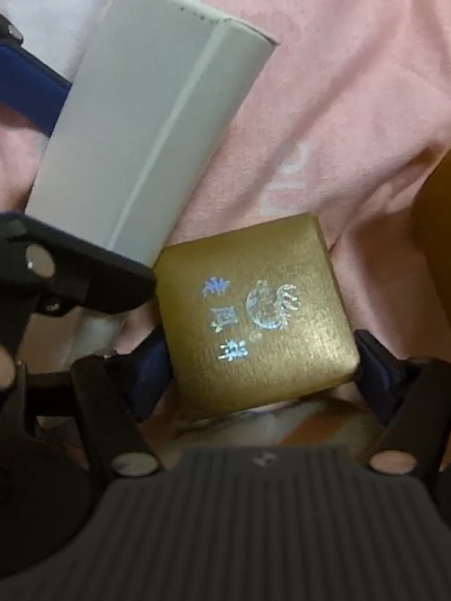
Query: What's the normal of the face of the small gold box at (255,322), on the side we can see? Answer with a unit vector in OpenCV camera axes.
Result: [-0.07, -0.15, -0.99]
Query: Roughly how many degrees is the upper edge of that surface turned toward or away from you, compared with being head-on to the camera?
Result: away by 6 degrees
